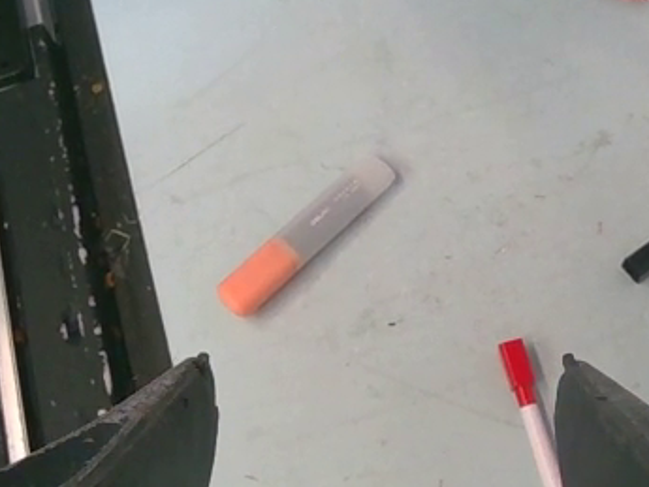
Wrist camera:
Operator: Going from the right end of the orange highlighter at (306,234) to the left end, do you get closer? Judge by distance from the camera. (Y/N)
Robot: Y
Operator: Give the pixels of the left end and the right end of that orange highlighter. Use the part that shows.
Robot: (227,307) and (385,162)
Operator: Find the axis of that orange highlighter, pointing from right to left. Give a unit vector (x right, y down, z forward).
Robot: [-0.70, 0.65, -0.30]
